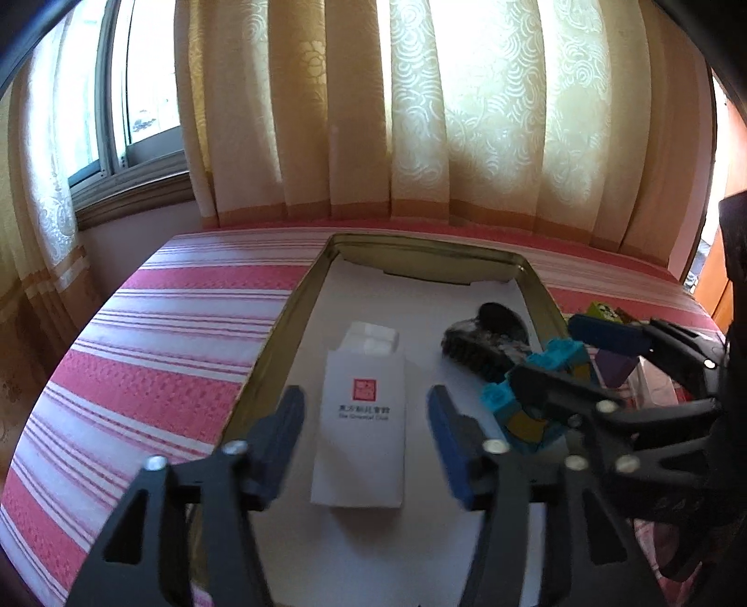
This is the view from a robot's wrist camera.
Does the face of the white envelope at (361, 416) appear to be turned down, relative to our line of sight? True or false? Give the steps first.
Normal (right, down, forward): x=0.01, y=-0.68, z=-0.73
Result: false
